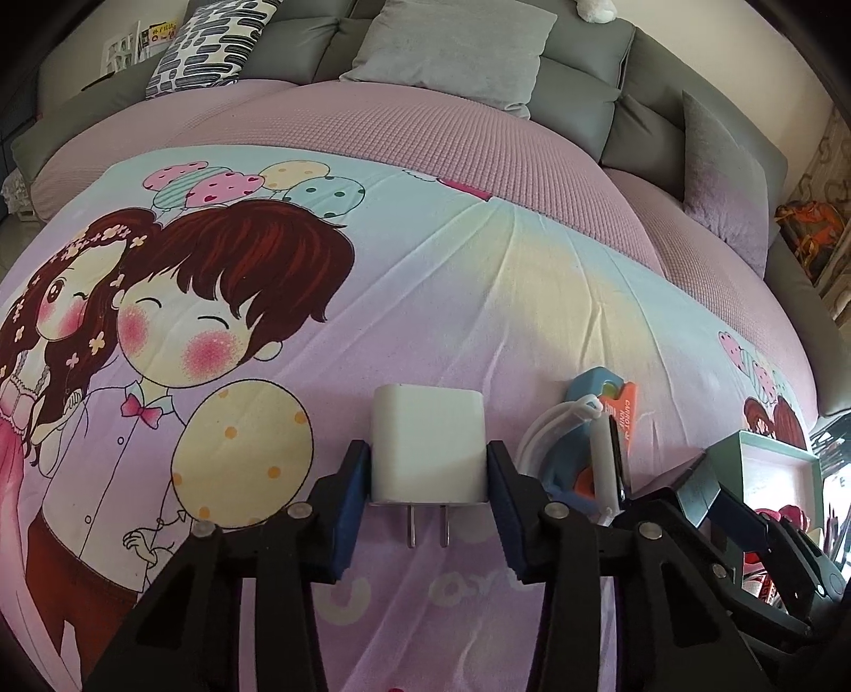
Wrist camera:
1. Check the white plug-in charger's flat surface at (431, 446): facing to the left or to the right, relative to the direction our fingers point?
to the right
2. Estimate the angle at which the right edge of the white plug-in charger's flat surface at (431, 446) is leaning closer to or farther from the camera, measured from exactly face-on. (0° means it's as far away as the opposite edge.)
farther from the camera by 12°
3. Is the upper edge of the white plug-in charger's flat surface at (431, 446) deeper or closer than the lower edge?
deeper
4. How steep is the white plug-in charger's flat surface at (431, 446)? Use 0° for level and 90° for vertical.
6°
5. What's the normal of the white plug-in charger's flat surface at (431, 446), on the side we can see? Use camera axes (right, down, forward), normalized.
x=0.19, y=-0.46, z=-0.87
